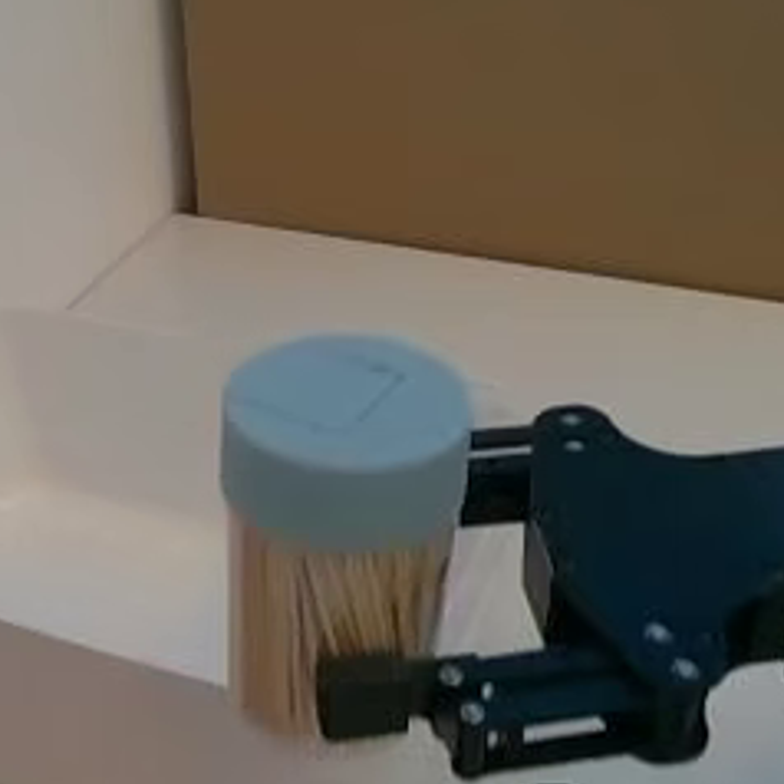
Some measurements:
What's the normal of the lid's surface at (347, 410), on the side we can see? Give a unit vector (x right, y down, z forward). (0.04, -0.80, -0.60)
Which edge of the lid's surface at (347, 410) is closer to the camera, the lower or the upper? Lower.
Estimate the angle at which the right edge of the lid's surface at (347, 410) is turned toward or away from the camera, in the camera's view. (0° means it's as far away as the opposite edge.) 2° away.
